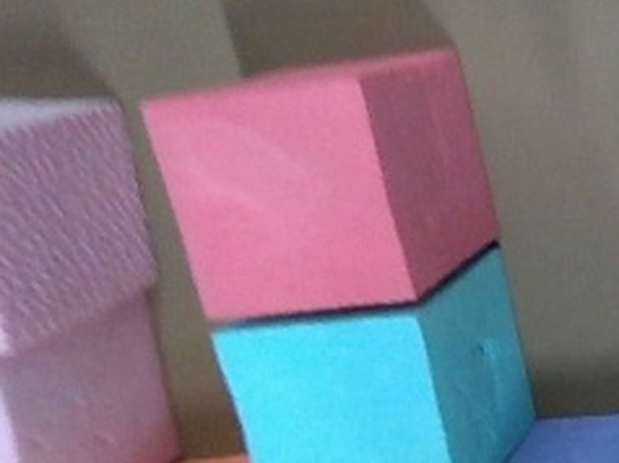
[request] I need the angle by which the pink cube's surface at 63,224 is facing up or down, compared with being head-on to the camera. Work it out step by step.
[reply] Normal (right, down, forward): [0.86, 0.00, -0.51]
Result: 0°
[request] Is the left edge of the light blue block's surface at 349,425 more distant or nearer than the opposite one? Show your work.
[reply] Normal (right, down, forward): [-0.48, 0.29, -0.82]
Result: more distant
